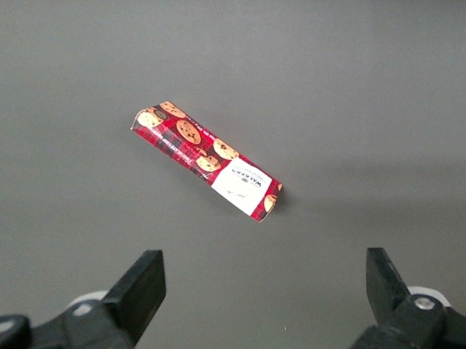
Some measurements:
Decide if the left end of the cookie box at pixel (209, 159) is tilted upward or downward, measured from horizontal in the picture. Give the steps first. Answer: Ends: left (141, 108); right (273, 207)
Result: Up.
